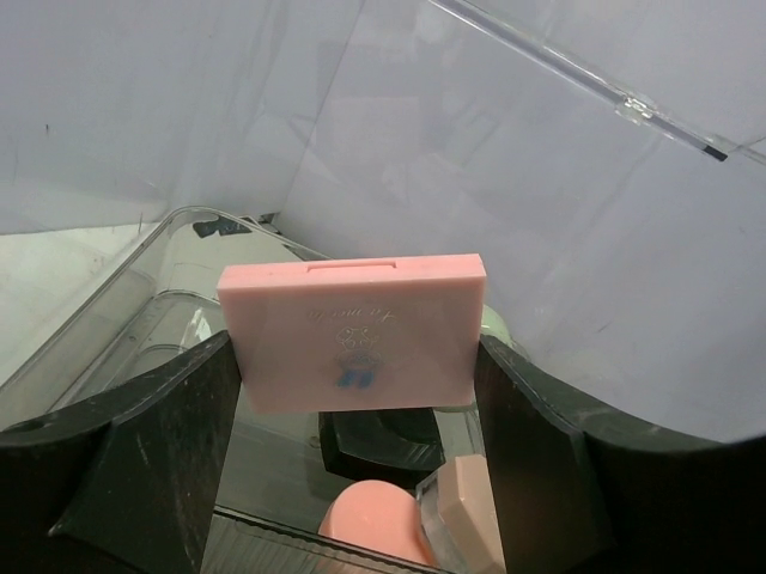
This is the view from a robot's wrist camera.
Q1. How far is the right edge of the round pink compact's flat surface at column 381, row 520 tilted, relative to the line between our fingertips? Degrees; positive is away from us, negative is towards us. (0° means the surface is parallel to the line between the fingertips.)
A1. 20

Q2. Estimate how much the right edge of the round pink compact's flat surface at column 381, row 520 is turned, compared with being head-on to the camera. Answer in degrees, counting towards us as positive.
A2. -23

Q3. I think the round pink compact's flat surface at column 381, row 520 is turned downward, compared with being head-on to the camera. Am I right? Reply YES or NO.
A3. NO

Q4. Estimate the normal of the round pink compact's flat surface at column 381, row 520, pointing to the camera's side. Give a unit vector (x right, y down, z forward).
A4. x=0.34, y=-0.81, z=-0.48

